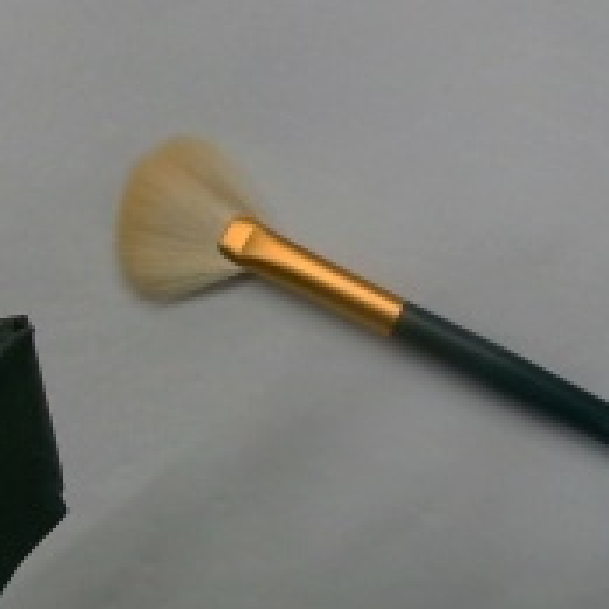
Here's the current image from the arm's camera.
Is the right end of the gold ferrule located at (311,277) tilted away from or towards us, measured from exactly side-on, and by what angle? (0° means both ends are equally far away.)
10 degrees towards us
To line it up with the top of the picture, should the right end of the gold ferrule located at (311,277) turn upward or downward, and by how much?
turn it 27 degrees upward
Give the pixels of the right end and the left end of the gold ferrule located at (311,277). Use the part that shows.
(396,321) and (223,232)
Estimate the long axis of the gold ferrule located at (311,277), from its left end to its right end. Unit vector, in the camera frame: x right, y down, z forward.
(0.88, 0.45, -0.17)
